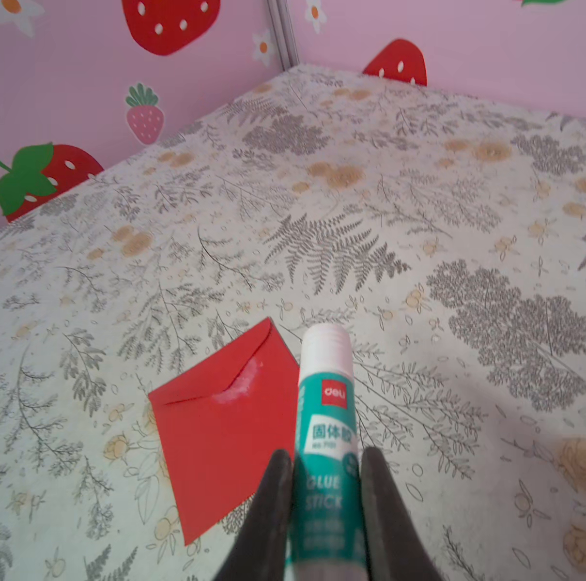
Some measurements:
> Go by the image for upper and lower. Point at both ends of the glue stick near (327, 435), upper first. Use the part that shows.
(327, 323) and (326, 580)
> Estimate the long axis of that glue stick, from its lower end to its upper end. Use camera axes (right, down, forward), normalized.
[0.09, -0.56, 0.82]
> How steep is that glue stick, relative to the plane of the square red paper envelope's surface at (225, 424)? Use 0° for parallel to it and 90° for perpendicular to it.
17°
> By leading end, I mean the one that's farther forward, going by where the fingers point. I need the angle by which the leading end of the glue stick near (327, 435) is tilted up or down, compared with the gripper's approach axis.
7° up
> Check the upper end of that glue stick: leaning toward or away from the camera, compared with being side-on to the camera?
away
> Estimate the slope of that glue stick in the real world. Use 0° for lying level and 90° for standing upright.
16°
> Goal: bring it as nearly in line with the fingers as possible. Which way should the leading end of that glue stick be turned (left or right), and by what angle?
0°
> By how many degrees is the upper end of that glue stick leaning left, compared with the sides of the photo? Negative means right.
0
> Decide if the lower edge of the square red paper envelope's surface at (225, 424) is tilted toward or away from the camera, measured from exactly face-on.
toward
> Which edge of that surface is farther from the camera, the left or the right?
left
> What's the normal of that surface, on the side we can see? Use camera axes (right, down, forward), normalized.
[-0.24, -0.62, -0.74]
